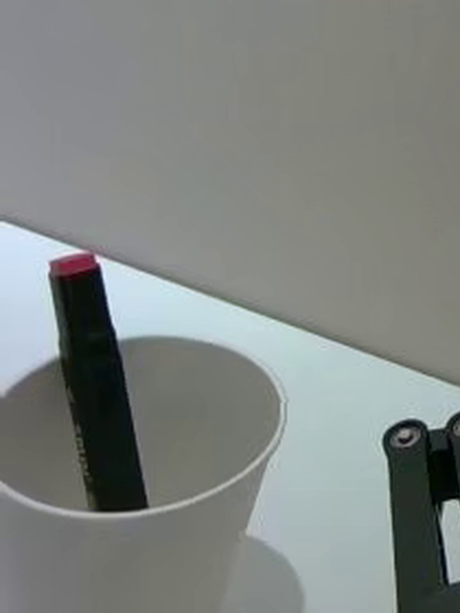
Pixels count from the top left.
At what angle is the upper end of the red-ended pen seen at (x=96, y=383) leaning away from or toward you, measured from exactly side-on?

Toward me by 15 deg

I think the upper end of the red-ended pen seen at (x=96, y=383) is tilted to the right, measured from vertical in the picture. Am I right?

No

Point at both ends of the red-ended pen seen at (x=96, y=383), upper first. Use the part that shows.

(x=73, y=255) and (x=120, y=517)

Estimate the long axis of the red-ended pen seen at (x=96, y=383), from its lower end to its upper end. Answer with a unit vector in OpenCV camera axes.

x=-0.20, y=-0.95, z=-0.22

